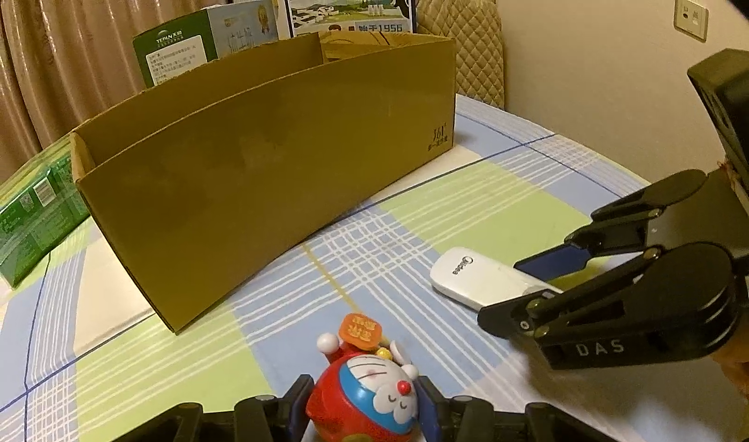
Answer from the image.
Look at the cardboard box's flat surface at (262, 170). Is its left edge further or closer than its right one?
closer

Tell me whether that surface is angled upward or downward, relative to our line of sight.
down

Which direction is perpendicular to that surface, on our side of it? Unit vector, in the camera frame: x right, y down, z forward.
(0.73, 0.40, -0.56)

